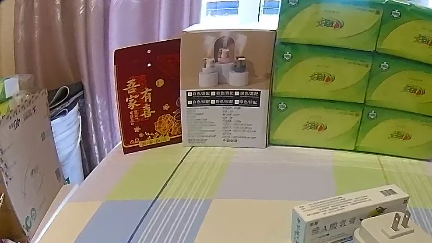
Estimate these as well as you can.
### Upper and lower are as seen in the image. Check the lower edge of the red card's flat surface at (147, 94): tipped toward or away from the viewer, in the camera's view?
away

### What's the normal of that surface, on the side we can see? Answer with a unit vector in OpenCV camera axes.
[0.15, 0.35, -0.93]

